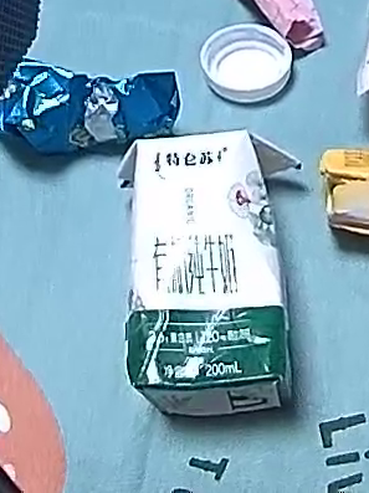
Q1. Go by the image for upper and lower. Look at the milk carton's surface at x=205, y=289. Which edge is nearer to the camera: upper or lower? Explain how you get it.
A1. Normal (right, down, forward): x=-0.08, y=-0.43, z=-0.90
Result: the lower edge

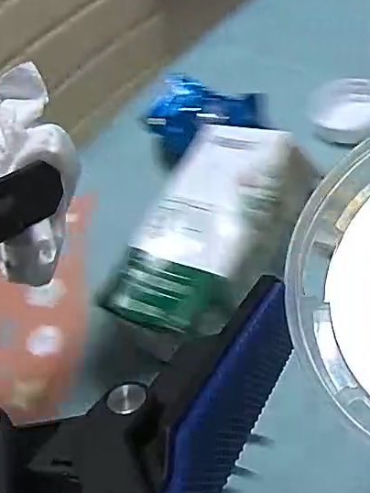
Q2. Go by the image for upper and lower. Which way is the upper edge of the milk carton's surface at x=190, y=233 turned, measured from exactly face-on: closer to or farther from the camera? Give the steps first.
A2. Normal (right, down, forward): x=-0.37, y=-0.55, z=-0.75
Result: farther from the camera

